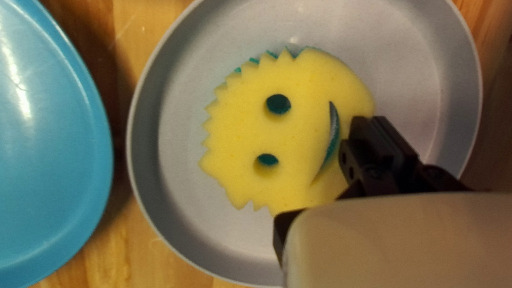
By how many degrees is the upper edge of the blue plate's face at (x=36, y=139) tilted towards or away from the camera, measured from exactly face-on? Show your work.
Normal (right, down, forward): (0.17, 0.38, -0.91)
Result: towards by 24 degrees
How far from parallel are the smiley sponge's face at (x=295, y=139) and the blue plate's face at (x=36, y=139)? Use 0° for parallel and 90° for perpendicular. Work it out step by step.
Normal (right, down, forward): (-0.01, 0.28, -0.96)
Other normal: (0.17, 0.38, -0.91)
Result: 12 degrees
